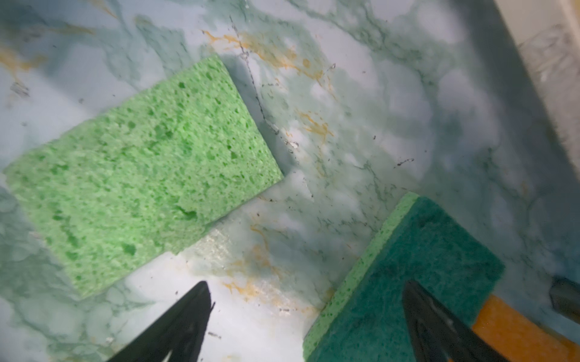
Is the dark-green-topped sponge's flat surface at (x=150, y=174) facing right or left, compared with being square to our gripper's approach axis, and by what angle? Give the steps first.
Normal (right, down, forward): [0.03, 0.08, -1.00]
Fingers: [0.06, -0.47, 0.88]
Result: 6° right
